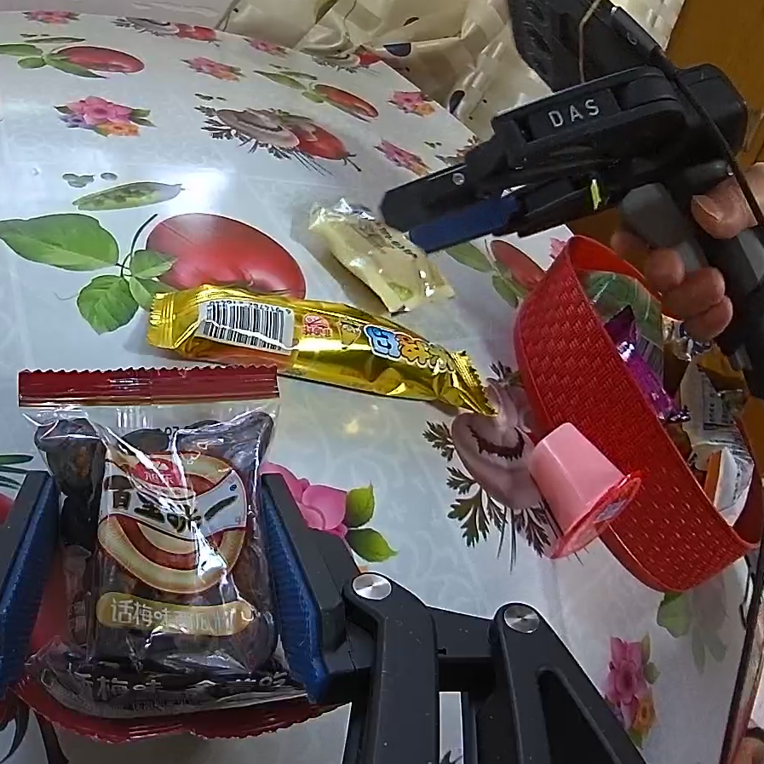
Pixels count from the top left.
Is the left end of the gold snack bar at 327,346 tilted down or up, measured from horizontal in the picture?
Up.

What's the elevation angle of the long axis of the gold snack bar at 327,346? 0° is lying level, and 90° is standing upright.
3 degrees.

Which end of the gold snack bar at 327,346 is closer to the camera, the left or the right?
Left.

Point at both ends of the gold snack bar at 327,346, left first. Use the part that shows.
151,305 and 500,390

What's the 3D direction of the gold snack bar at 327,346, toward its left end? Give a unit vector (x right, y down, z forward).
(-0.79, -0.18, -0.58)

